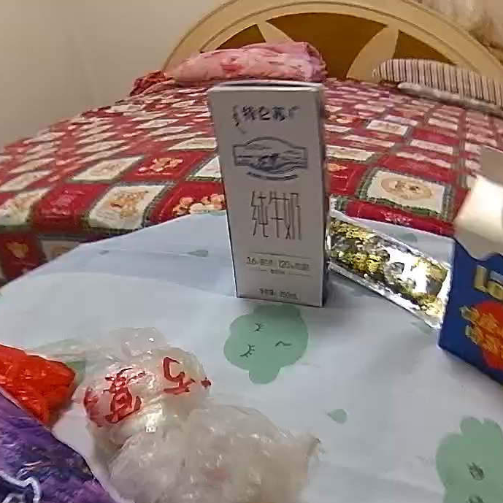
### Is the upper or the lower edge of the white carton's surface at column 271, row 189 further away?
The lower edge

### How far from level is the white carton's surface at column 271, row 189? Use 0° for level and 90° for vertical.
89 deg

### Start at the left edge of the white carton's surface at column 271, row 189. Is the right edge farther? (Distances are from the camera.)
No

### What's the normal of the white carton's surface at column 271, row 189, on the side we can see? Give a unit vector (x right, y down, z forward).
[-0.22, 0.42, -0.88]

